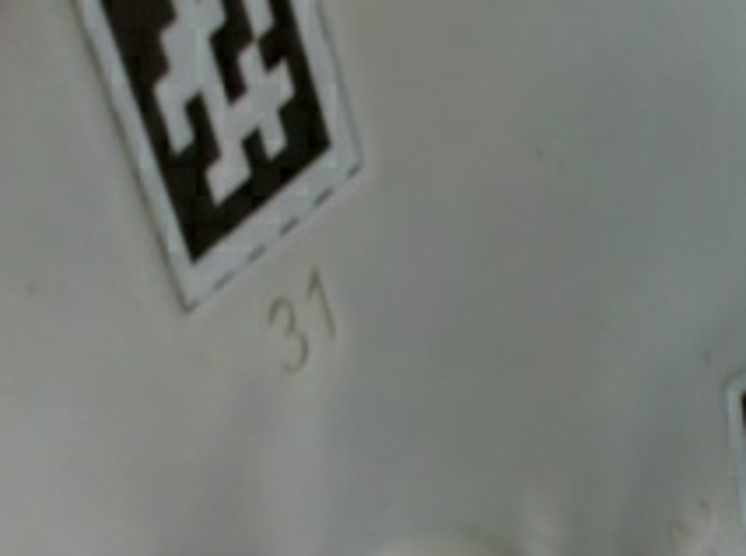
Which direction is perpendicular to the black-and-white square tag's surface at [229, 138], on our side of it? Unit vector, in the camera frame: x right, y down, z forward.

x=0.02, y=0.24, z=-0.97

